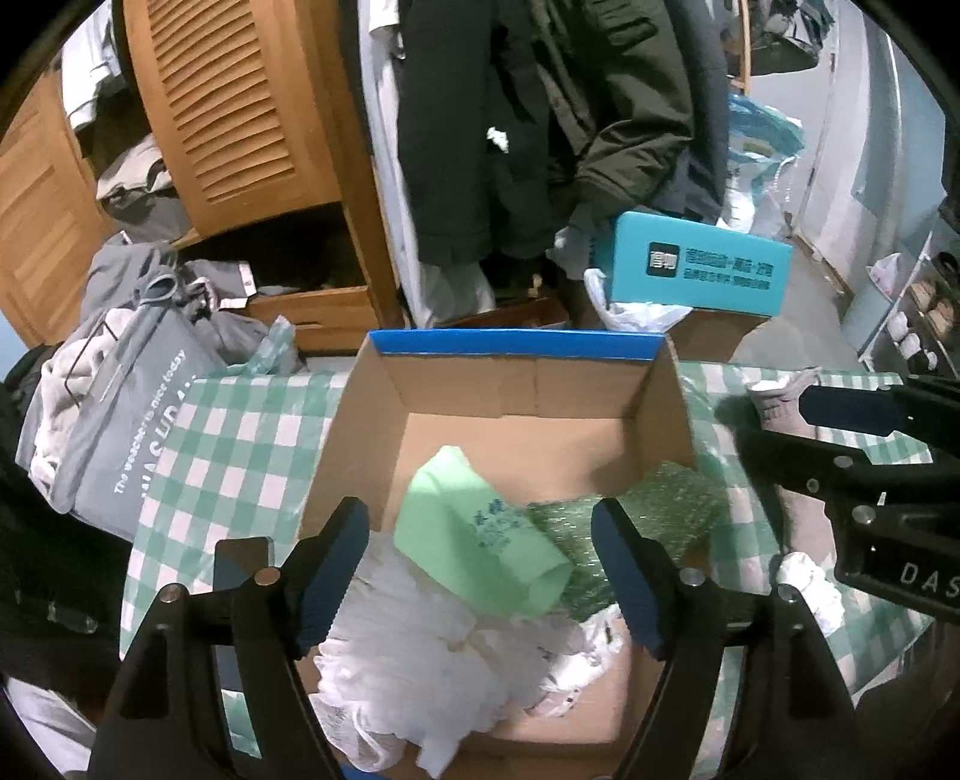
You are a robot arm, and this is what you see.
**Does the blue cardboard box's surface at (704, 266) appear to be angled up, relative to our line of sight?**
no

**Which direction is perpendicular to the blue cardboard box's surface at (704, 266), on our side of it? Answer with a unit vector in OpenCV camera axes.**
(-0.02, 0.55, -0.83)

